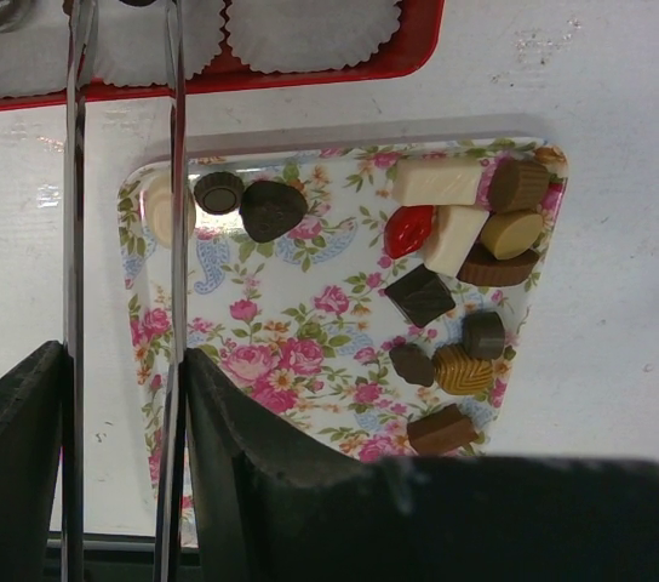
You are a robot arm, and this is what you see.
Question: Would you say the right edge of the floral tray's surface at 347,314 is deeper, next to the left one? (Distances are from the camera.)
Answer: Yes.

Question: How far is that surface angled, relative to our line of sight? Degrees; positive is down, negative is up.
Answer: 32

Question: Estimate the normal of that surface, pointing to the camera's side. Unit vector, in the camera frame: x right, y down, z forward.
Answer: x=0.20, y=0.48, z=-0.85

